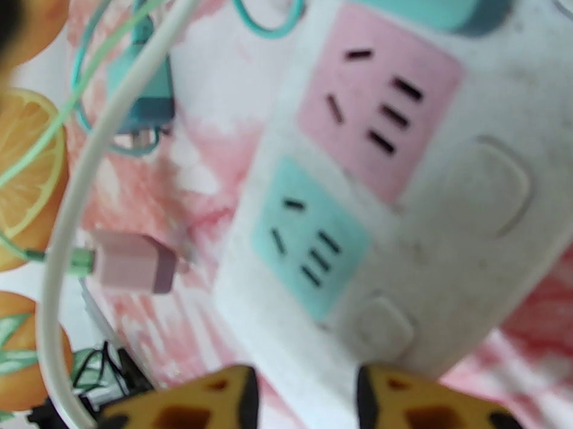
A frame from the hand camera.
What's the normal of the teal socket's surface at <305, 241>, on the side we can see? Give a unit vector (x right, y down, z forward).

[-0.75, 0.18, -0.63]

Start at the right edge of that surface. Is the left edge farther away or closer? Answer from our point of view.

farther away

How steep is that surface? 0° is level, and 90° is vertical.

1 degree

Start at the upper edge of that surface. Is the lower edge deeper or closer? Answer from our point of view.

deeper

